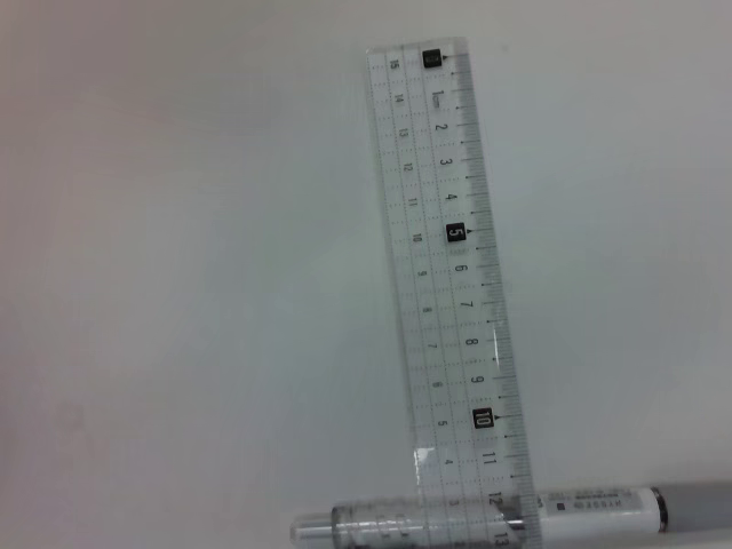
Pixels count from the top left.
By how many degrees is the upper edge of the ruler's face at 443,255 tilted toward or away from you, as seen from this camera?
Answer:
7° away from me.
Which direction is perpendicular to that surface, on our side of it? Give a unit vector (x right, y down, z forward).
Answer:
x=-0.01, y=-0.09, z=-1.00
